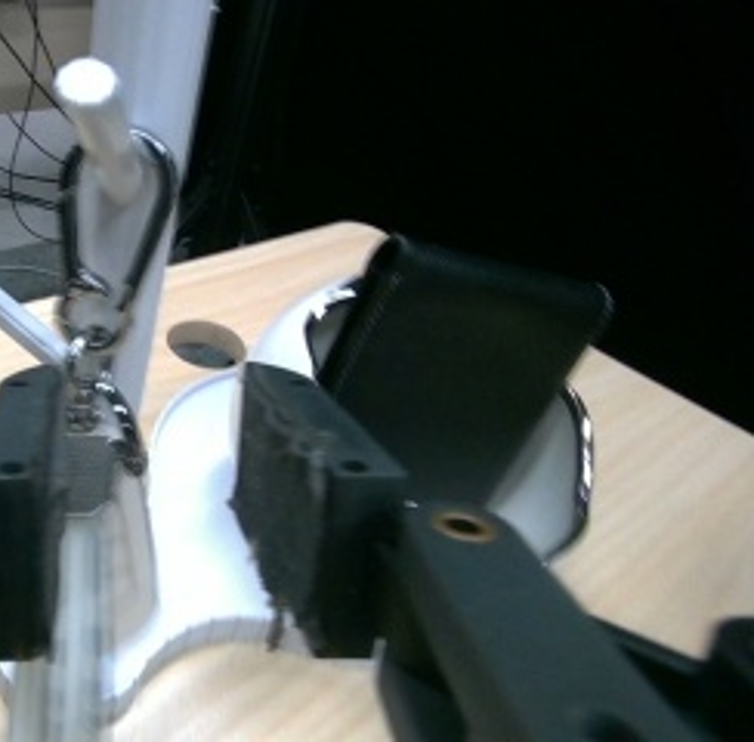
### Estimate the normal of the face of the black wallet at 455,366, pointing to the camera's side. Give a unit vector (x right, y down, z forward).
(0.50, 0.43, -0.75)

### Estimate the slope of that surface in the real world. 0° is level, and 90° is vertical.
75°

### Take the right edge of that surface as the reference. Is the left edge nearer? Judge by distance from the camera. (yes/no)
Yes

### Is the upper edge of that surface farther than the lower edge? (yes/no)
No

